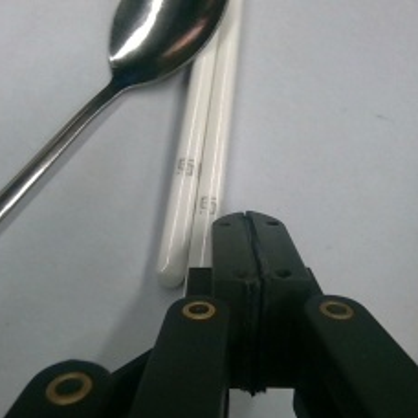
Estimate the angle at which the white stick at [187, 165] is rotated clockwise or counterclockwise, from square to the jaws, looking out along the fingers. Clockwise by 9 deg
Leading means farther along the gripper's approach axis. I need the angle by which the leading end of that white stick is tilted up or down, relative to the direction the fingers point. Up by 51 deg
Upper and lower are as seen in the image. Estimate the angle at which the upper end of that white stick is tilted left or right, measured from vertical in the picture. Right by 9 deg
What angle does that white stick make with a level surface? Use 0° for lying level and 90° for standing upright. 1 deg
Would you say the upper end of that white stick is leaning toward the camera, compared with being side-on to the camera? Nope
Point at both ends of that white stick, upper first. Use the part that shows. [208, 34] and [168, 287]
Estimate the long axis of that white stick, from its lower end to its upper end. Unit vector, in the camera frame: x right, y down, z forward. (0.12, -0.92, 0.38)
